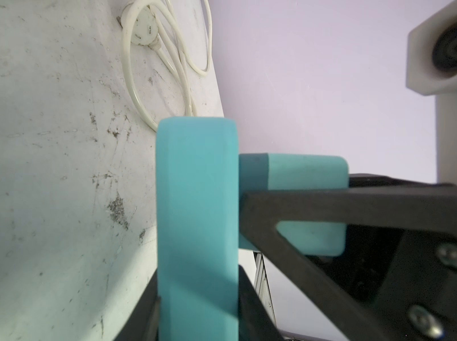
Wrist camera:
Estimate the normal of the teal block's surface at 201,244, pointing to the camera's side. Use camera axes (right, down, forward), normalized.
x=0.19, y=0.02, z=-0.98
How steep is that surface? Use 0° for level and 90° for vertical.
62°
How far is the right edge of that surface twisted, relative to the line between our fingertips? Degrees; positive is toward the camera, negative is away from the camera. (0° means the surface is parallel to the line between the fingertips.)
-2
